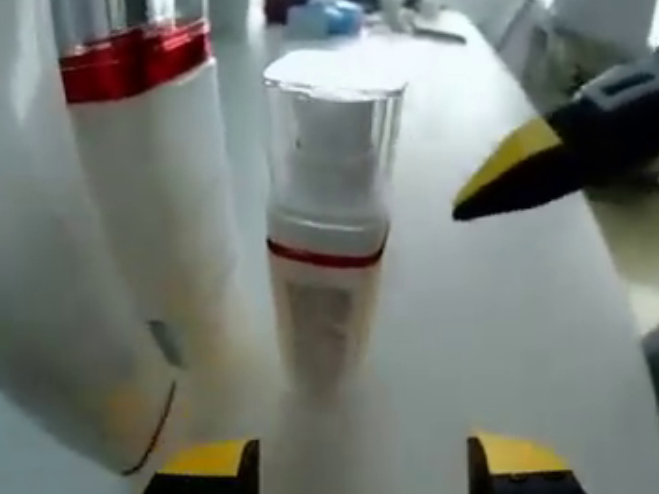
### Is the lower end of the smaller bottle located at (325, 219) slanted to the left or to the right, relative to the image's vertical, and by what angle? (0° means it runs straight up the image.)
left by 3°

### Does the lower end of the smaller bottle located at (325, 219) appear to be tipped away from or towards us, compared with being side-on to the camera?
away

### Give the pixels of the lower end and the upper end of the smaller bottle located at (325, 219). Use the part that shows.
(318, 390) and (335, 48)

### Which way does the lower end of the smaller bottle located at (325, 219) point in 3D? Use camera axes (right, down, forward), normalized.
(-0.04, 0.82, 0.57)

